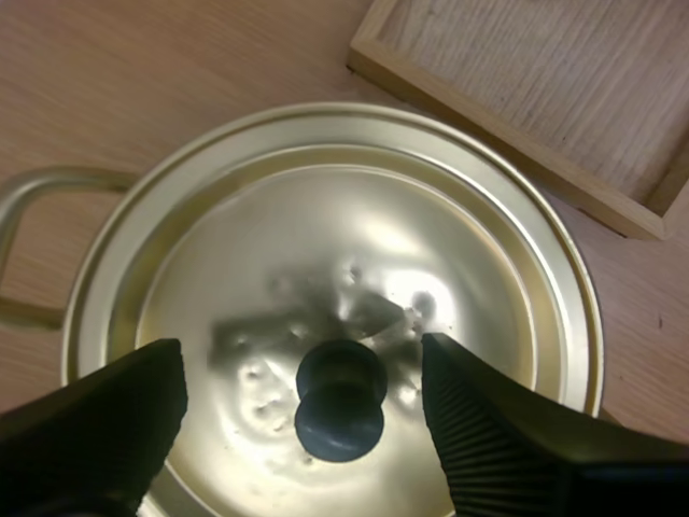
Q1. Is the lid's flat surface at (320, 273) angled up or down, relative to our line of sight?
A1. down

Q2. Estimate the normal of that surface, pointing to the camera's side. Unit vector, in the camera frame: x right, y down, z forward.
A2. x=0.02, y=0.12, z=-0.99

